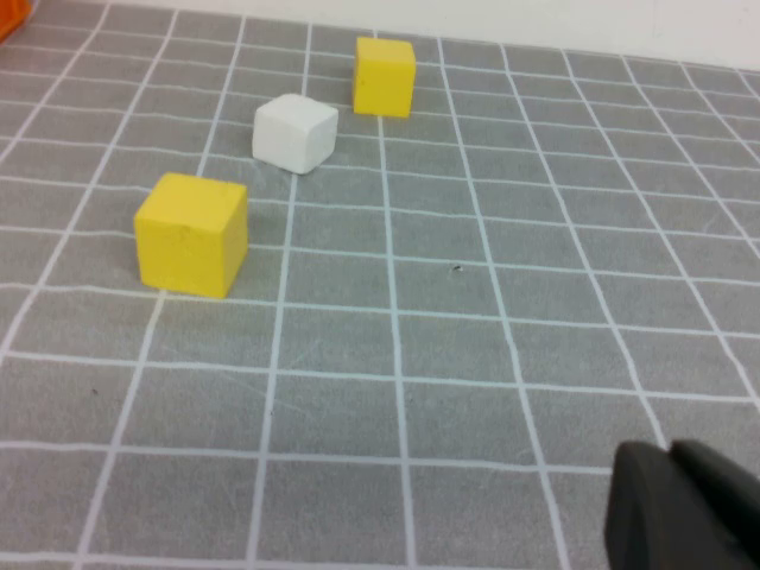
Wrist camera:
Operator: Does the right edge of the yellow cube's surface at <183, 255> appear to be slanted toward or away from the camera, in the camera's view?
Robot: Toward the camera
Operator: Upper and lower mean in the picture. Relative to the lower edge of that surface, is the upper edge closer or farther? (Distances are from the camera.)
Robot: Closer
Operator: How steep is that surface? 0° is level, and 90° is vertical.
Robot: 89 degrees
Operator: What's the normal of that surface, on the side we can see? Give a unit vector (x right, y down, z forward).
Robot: [-0.09, 0.64, -0.76]
